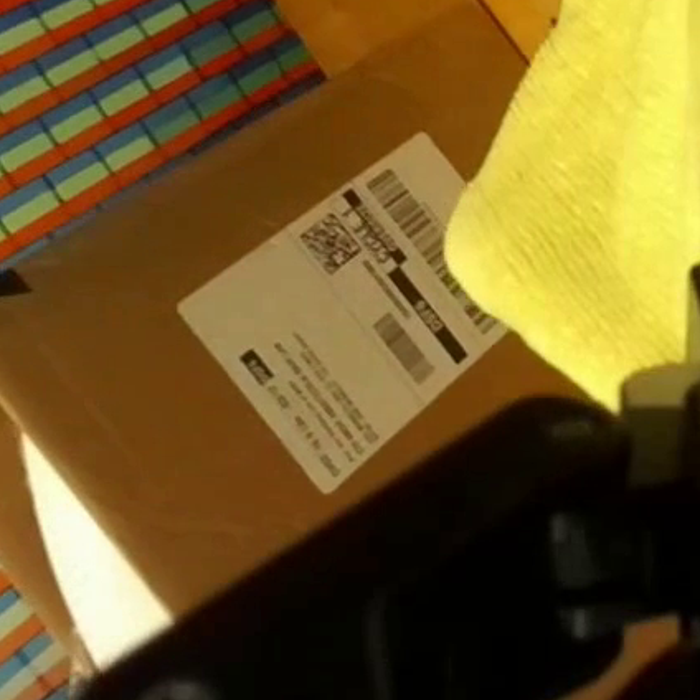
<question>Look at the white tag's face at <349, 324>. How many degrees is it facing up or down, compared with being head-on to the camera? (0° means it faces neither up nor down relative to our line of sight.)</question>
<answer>Up by 14°.</answer>
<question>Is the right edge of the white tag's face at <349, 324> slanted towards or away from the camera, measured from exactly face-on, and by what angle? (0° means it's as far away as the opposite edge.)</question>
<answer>Away from the camera by 23°.</answer>
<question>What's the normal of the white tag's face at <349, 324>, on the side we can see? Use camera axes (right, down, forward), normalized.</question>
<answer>x=0.38, y=-0.21, z=-0.90</answer>
